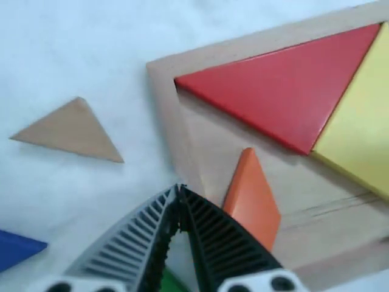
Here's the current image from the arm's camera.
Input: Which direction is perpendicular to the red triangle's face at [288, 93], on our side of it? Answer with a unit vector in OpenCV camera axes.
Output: [0.07, 0.05, -1.00]
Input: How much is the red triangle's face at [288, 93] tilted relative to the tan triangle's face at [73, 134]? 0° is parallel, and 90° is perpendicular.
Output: 1 deg
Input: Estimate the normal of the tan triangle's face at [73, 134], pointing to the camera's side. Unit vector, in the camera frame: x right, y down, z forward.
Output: [0.07, 0.04, -1.00]
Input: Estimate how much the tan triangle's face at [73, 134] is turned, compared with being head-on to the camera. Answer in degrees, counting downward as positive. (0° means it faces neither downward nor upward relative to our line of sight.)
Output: 0
